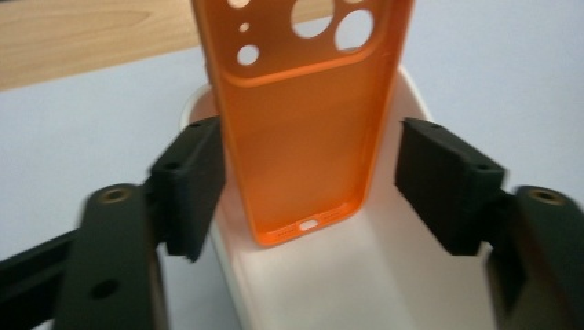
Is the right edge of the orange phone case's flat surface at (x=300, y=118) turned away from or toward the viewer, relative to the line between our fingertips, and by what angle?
19° away.
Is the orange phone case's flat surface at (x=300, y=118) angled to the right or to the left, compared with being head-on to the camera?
Right.
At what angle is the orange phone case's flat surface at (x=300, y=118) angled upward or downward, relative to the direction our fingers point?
28° down.
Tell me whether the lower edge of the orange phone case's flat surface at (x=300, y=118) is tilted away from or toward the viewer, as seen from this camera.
Away.
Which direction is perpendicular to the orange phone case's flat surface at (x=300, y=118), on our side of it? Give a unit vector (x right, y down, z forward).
[0.33, 0.67, -0.67]
